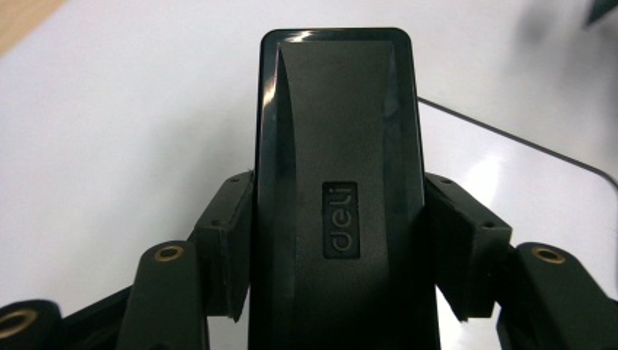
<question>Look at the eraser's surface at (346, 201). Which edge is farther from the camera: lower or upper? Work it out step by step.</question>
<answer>Normal (right, down, forward): x=0.03, y=-0.25, z=-0.97
Result: upper</answer>
